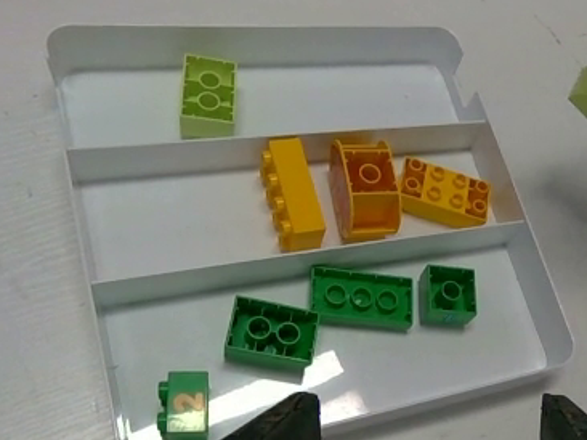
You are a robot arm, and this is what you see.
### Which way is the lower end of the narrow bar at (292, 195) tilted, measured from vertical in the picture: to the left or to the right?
right

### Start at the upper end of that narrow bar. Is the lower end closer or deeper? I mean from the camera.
closer

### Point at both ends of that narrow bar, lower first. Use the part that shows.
(307, 250) and (276, 138)

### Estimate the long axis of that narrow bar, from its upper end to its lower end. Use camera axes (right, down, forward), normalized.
x=0.23, y=0.88, z=-0.42

